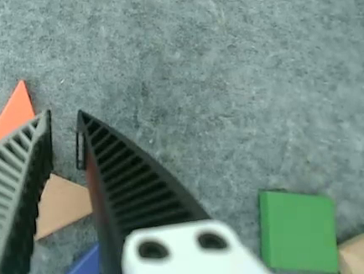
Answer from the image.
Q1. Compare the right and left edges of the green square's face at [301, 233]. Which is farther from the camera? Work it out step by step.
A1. Normal (right, down, forward): [0.30, -0.22, -0.93]
Result: The right edge

